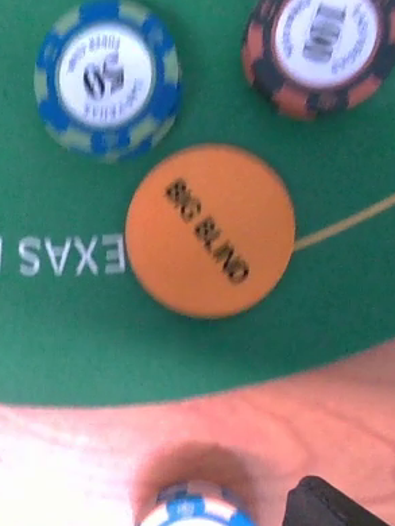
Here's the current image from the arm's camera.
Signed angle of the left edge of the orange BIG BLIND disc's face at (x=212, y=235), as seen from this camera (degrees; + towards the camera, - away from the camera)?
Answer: 5
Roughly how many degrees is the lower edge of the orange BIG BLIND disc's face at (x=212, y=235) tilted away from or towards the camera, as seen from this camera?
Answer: 3° towards
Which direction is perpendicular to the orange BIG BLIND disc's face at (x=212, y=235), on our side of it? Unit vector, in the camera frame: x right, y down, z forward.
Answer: x=0.06, y=0.00, z=-1.00
